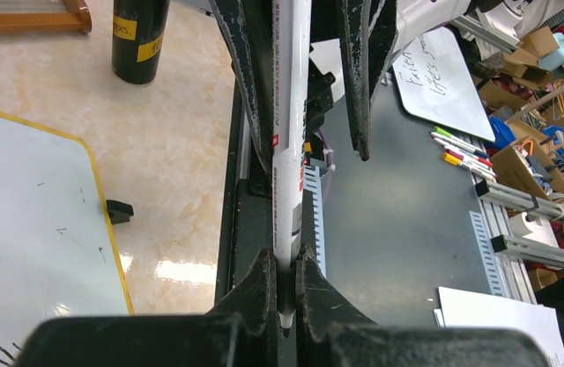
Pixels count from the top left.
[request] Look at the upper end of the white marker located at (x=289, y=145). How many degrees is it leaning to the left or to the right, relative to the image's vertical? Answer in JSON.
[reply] {"direction": "right", "degrees": 1}
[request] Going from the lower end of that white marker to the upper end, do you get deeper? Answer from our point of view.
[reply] No.
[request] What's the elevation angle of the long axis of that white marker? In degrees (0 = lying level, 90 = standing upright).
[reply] 46°.
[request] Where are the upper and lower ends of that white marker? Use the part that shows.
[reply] (x=291, y=0) and (x=287, y=272)
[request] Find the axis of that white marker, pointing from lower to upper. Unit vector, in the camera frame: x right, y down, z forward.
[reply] (0.01, -0.94, -0.33)
